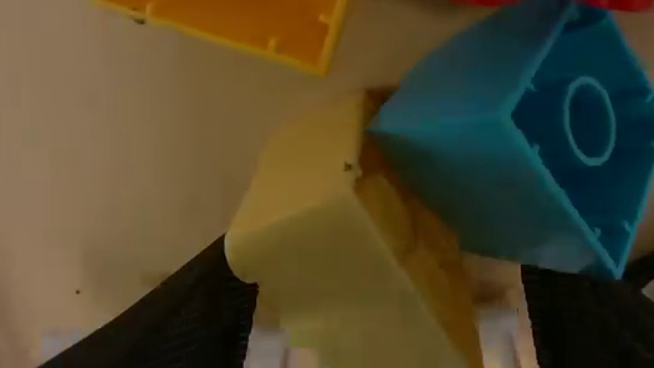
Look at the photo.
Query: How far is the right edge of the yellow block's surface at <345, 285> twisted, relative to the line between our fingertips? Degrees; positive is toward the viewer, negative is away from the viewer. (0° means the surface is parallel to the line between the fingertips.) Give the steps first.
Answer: Normal (right, down, forward): [-0.23, 0.56, -0.79]
Line between the fingertips: [0.99, 0.01, -0.13]
Result: 7
